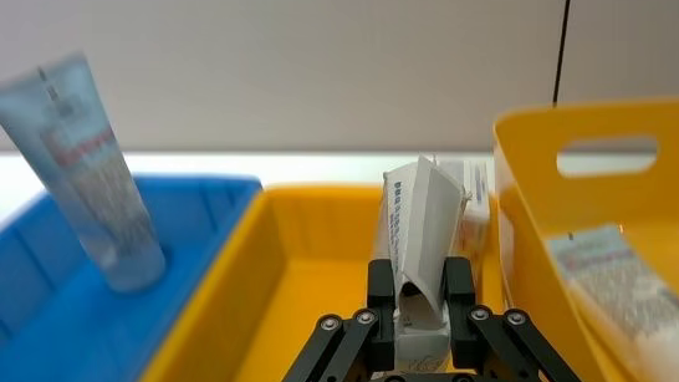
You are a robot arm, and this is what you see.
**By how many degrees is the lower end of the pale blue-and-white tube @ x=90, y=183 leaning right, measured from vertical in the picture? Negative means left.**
29

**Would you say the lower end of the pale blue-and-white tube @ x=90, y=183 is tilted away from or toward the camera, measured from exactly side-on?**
Away from the camera.

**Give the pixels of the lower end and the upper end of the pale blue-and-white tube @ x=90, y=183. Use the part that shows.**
x=147, y=285 and x=24, y=67

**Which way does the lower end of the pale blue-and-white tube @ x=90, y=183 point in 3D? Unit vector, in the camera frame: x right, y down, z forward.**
x=0.10, y=0.77, z=0.63

